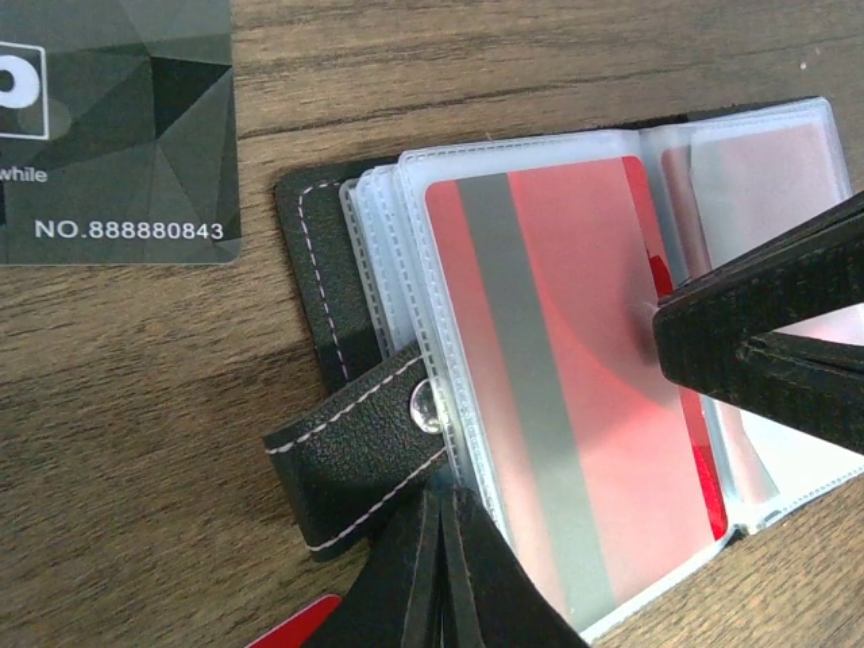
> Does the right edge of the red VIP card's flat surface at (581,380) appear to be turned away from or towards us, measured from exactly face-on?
Away
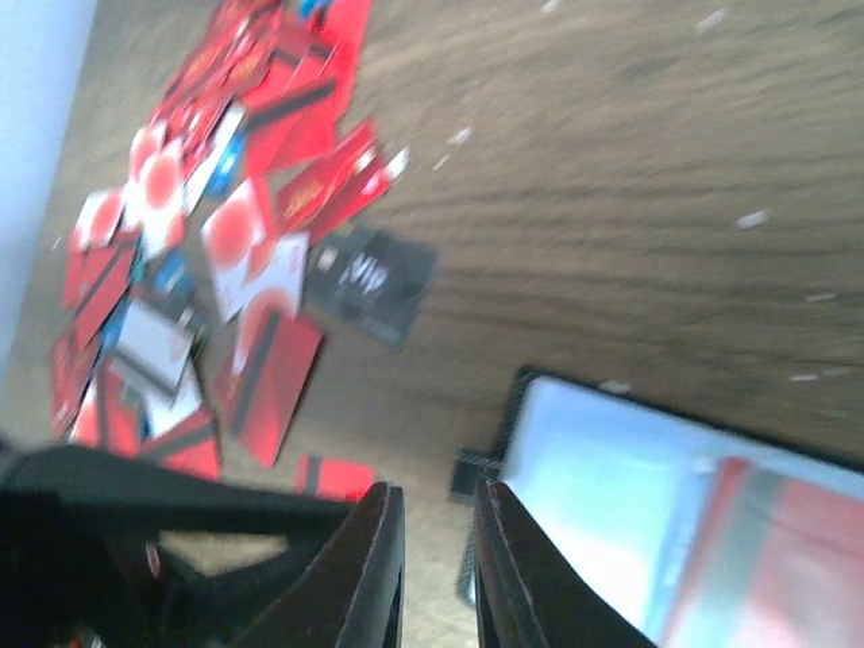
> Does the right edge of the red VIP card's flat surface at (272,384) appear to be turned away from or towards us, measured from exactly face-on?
Towards
